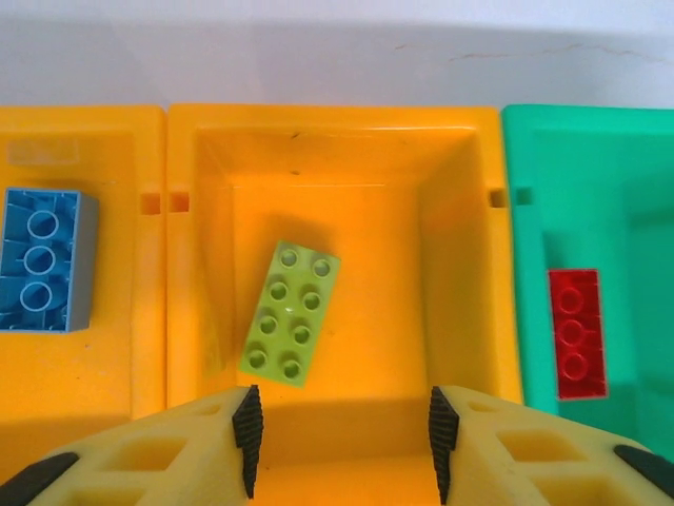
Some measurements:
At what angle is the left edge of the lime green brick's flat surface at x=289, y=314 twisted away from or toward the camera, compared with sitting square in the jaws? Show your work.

Normal (right, down, forward): x=0.10, y=-0.09, z=-0.99
Line between the fingertips: x=1.00, y=-0.02, z=-0.02
Result: Toward by 7°

